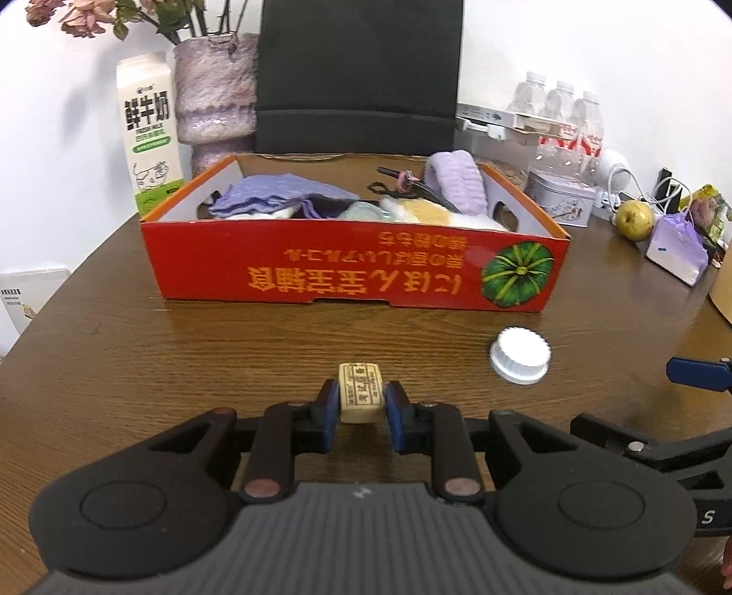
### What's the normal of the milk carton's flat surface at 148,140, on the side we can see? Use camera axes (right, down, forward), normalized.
(0.63, 0.46, -0.62)

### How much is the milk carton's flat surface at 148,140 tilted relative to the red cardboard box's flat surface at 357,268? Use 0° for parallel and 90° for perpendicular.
39 degrees

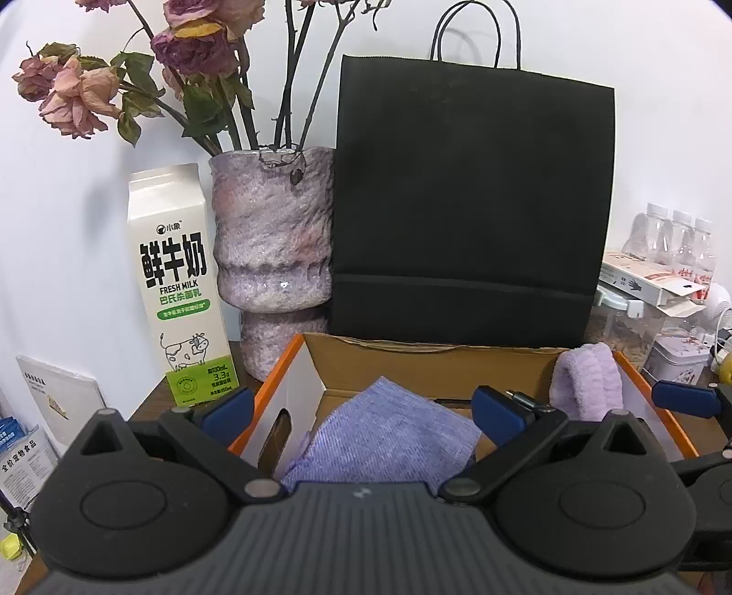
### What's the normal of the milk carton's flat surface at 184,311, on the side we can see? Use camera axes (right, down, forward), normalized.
(0.52, 0.32, -0.79)

